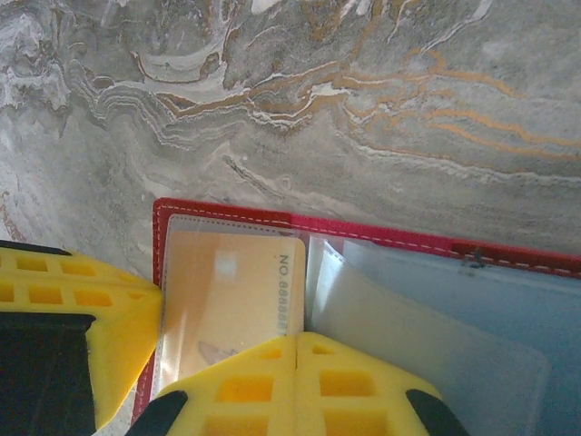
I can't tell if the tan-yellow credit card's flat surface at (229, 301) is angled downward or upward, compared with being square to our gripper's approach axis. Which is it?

Upward.

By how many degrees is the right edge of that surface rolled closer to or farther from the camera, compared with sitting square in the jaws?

Closer to the camera by 31°.

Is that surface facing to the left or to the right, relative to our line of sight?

To the left.

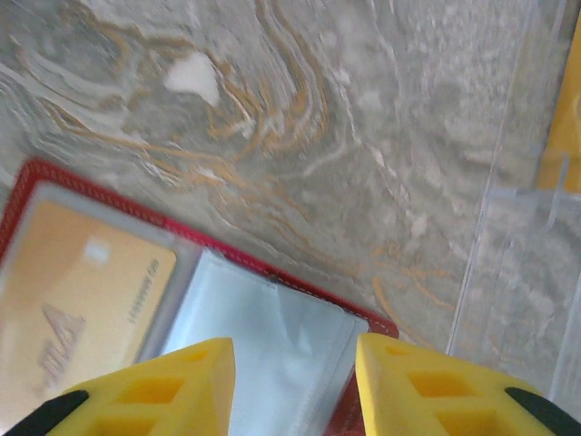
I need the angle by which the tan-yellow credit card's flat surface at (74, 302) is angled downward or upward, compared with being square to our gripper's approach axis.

Upward by 37°.

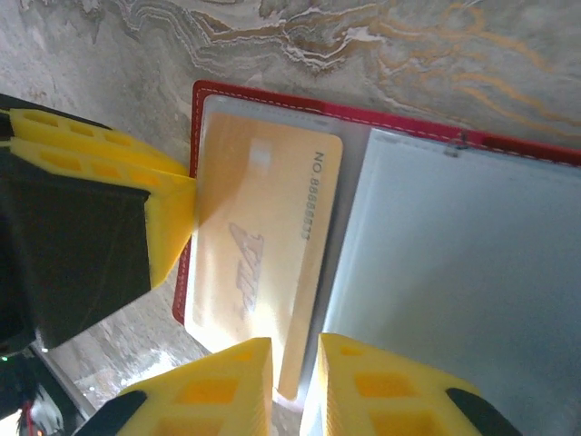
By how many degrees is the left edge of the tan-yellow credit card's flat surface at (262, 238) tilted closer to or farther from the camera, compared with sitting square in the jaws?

Farther from the camera by 37°.

